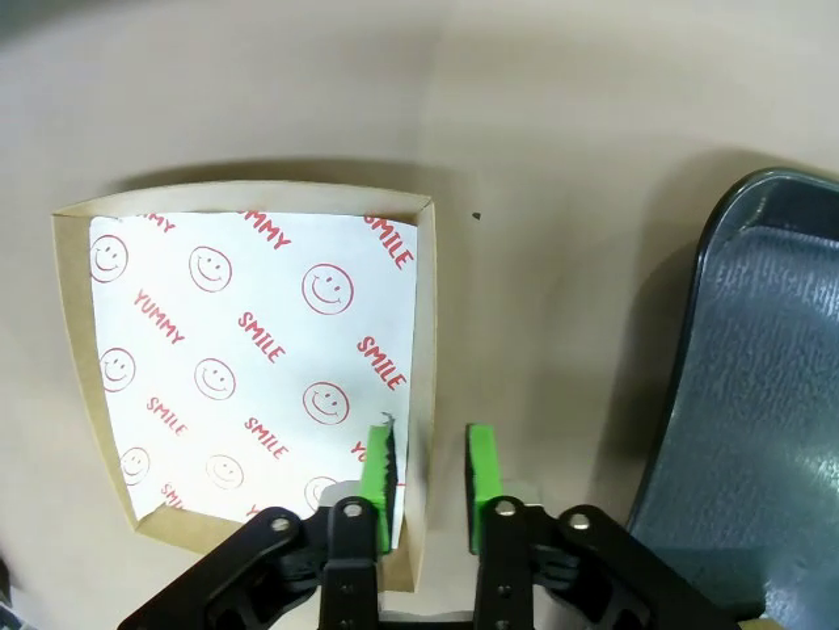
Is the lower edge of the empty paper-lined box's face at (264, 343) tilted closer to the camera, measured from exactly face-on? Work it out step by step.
Normal (right, down, forward): (-0.09, 0.34, -0.94)
Result: No

